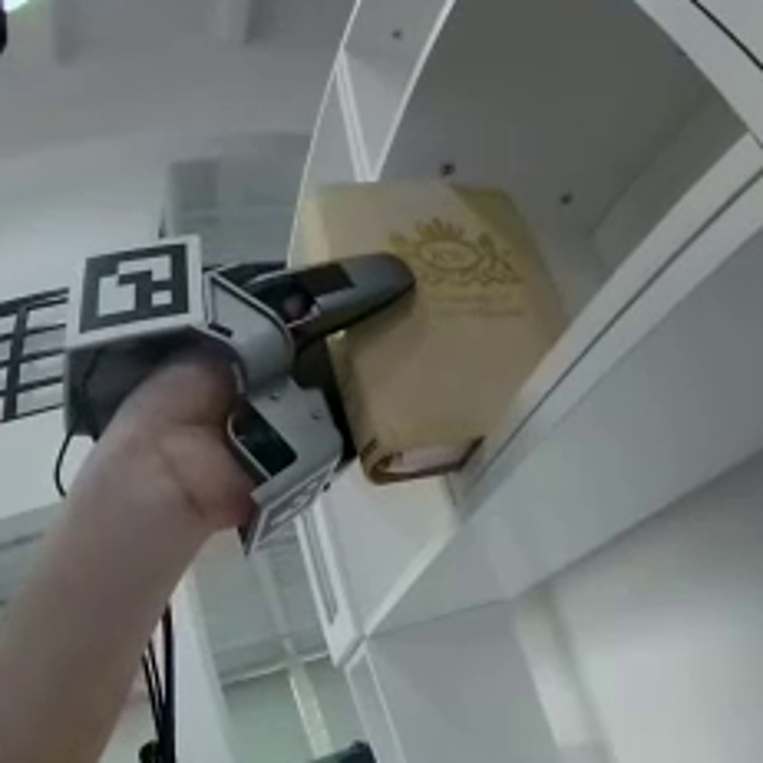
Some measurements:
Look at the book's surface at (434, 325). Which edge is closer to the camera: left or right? left
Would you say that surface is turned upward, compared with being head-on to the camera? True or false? true
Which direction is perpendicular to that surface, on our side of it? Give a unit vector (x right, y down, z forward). [0.14, -0.54, -0.83]
